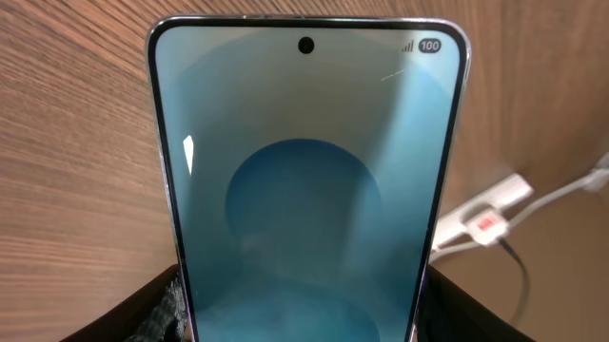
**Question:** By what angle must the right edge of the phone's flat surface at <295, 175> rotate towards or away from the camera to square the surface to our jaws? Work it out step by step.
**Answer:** Normal (right, down, forward): [-0.01, 0.35, -0.94]
Line between the fingertips: [1.00, 0.01, 0.00]
Result: turn it 1 degree away from the camera

